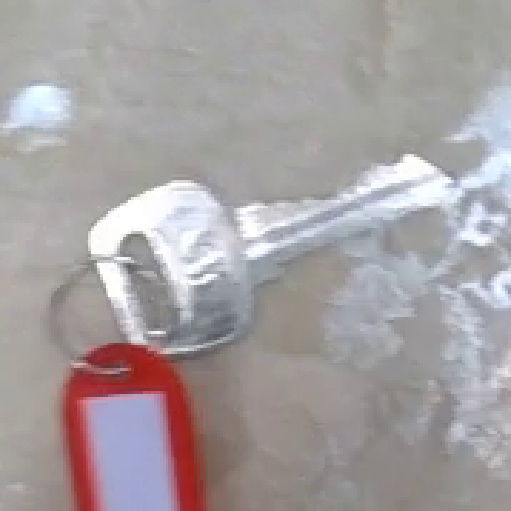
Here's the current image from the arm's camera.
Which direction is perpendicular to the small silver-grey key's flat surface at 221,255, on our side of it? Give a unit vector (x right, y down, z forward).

x=0.04, y=-0.02, z=-1.00

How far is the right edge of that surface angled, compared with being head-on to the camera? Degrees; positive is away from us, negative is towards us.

1

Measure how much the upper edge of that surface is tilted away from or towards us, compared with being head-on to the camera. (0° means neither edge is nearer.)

Away by 1°.

